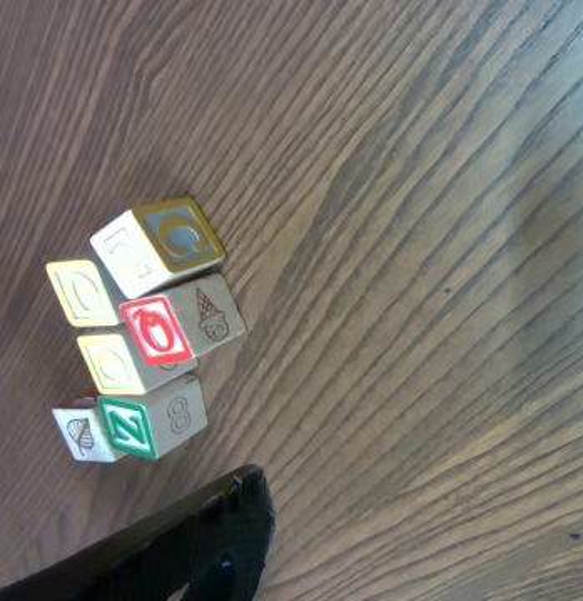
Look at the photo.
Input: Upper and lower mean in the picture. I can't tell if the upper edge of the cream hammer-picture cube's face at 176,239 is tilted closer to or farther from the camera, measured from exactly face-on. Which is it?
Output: farther
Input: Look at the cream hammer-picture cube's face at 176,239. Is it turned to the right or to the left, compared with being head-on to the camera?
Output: right
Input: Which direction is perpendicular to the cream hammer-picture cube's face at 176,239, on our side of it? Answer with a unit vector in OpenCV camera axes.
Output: [0.62, -0.34, -0.71]
